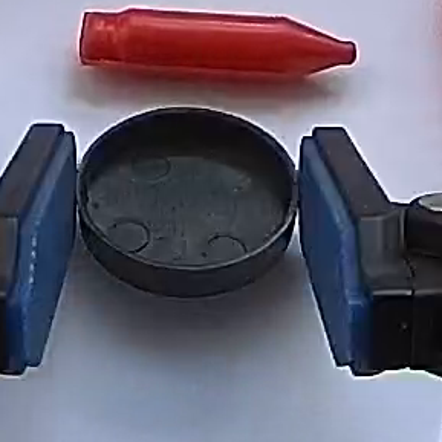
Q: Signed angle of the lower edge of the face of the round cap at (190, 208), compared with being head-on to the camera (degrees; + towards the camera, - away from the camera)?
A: 21
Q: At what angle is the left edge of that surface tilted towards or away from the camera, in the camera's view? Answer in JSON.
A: {"direction": "towards", "degrees": 2}
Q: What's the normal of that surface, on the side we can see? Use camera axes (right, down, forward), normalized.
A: [0.06, -0.35, -0.93]
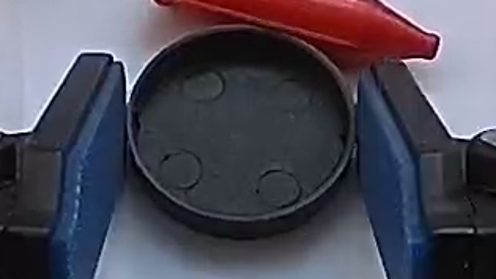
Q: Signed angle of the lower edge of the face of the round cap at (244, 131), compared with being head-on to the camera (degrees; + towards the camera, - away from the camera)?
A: 29
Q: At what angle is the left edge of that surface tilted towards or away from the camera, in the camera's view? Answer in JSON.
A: {"direction": "towards", "degrees": 2}
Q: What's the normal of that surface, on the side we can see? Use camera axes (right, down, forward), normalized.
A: [0.04, -0.48, -0.88]
